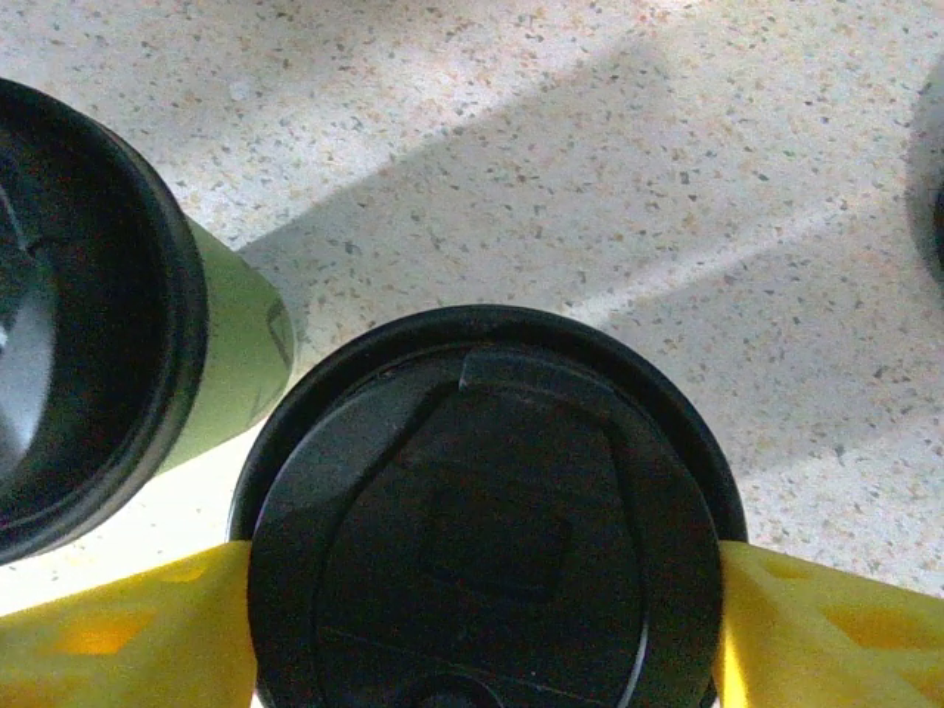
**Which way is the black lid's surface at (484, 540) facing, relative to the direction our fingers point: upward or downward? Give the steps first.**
Normal (right, down, forward): (-0.02, 0.00, -1.00)
Fingers: (0.01, -0.43, 0.90)
Result: up

